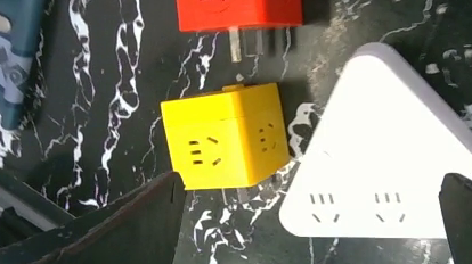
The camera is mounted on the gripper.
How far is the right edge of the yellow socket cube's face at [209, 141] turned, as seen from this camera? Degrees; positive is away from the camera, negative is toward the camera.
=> -35
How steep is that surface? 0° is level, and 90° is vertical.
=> 1 deg
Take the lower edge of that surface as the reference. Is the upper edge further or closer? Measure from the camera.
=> closer
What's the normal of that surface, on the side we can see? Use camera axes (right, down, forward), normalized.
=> x=-0.51, y=0.18, z=-0.84
